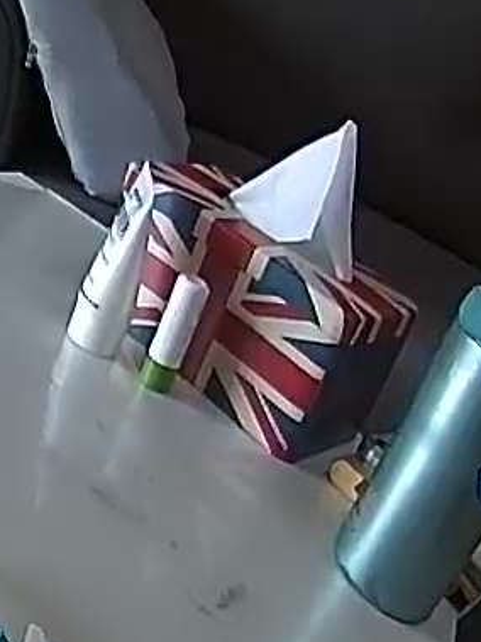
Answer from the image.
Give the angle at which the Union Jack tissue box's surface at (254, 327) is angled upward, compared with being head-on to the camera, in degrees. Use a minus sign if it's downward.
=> -7
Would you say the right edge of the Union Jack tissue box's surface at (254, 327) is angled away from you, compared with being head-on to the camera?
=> No.
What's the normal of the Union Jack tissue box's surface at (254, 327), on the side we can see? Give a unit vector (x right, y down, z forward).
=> (-0.50, 0.11, -0.86)
